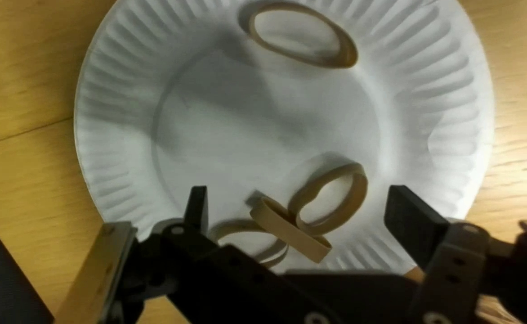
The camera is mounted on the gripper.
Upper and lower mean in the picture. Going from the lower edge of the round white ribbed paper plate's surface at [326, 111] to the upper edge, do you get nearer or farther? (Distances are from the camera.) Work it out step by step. Normal (right, down, forward): x=-0.10, y=0.41, z=-0.91
Result: Nearer.
